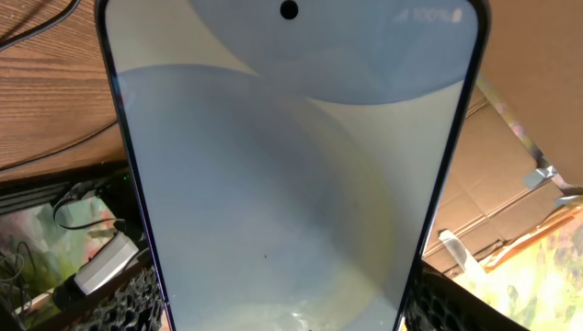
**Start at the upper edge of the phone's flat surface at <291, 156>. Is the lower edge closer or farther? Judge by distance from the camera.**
farther

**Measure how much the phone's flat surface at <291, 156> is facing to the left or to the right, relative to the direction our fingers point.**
2 degrees left

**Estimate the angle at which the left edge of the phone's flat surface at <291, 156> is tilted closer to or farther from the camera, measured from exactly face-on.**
2 degrees farther

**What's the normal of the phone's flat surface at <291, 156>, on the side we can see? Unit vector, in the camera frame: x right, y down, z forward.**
x=-0.03, y=0.41, z=-0.91

